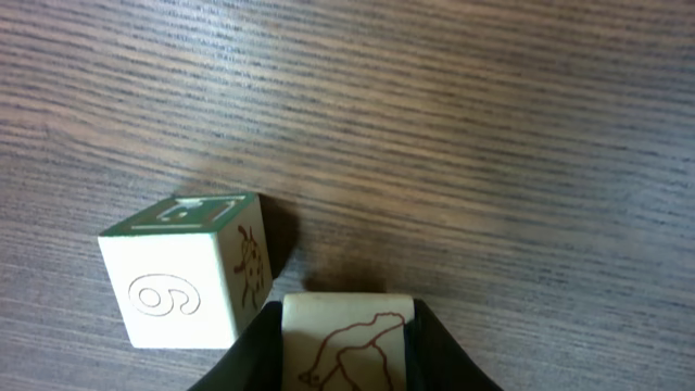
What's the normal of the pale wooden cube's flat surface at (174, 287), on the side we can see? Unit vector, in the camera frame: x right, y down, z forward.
(-0.11, 0.29, -0.95)
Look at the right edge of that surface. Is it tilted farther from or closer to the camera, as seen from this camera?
closer
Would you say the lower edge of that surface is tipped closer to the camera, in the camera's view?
no
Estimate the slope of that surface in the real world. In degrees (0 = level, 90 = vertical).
1°
